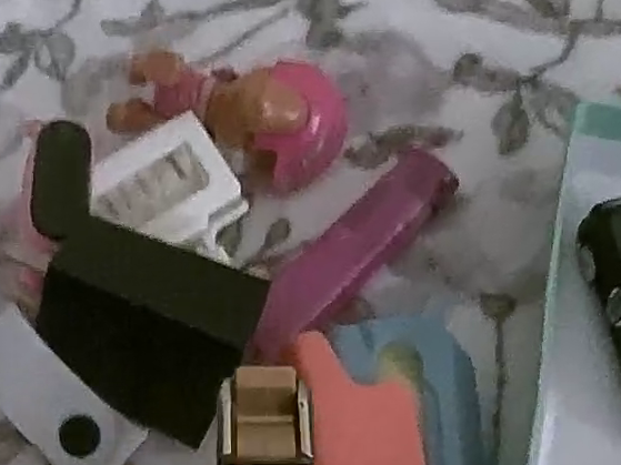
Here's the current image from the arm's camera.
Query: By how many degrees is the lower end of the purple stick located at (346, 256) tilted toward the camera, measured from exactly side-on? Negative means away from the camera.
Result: 19
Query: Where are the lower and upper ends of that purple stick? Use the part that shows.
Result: (251, 353) and (441, 159)
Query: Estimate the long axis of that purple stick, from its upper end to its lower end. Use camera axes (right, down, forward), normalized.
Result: (-0.67, 0.67, -0.31)
